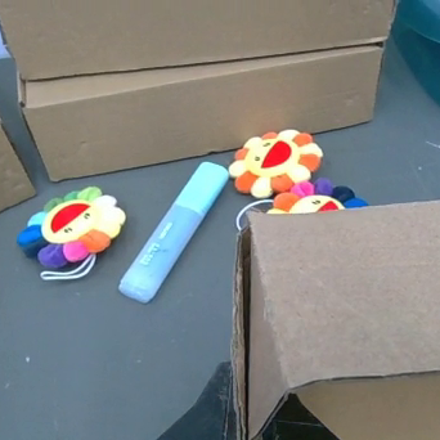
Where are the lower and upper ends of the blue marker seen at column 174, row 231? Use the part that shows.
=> column 131, row 299 and column 217, row 163
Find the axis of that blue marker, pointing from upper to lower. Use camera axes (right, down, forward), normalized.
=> (-0.43, 0.72, -0.55)
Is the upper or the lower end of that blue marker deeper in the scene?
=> upper
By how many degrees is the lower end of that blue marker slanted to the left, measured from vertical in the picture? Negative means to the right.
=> 32
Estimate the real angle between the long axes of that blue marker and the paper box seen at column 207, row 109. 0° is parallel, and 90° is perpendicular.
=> 52 degrees
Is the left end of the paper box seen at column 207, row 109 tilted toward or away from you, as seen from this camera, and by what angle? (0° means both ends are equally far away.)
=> 7 degrees toward
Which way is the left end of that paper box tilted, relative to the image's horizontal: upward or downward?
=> down
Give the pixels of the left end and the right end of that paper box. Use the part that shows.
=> column 31, row 138 and column 381, row 81
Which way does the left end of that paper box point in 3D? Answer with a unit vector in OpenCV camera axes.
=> (-0.98, 0.19, -0.10)
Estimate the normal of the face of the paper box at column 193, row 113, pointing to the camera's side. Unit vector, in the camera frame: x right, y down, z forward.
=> (0.20, 0.62, -0.76)
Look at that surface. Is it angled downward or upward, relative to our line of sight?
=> down
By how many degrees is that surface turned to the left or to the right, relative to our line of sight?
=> 11 degrees right
